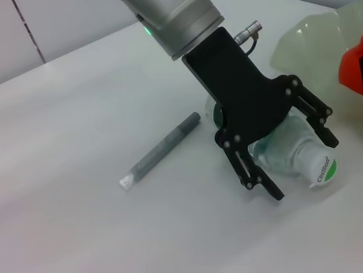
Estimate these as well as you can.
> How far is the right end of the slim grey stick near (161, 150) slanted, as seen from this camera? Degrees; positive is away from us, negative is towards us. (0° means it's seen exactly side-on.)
26
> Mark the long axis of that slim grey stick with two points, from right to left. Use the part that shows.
(199, 115) and (122, 186)
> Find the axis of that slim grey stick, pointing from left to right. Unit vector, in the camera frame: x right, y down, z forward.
(0.64, -0.60, 0.48)
